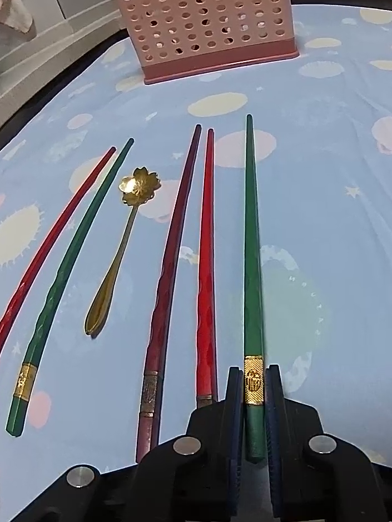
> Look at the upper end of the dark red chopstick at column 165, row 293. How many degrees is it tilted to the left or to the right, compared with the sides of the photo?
right by 9 degrees
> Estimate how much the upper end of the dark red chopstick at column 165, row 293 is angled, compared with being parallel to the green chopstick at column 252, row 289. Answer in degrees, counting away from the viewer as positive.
-1
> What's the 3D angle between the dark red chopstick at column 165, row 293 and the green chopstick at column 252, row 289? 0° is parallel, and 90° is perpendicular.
1 degree
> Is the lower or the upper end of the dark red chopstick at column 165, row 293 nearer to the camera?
lower
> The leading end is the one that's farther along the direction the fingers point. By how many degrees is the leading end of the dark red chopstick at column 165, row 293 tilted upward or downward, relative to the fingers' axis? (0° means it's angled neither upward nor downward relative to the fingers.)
up by 41 degrees
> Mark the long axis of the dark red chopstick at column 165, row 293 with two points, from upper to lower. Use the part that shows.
column 199, row 125 and column 146, row 463
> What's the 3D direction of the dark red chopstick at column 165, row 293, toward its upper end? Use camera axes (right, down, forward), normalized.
[0.09, -0.78, 0.62]
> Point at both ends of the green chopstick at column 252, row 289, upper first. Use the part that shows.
column 249, row 115 and column 256, row 463
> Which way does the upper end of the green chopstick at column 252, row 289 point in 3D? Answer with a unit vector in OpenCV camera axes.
[0.09, -0.76, 0.64]
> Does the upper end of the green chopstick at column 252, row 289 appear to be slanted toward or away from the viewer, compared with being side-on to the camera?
away
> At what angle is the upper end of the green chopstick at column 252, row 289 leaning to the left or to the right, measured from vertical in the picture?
left by 1 degree
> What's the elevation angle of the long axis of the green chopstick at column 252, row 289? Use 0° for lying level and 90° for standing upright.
3 degrees
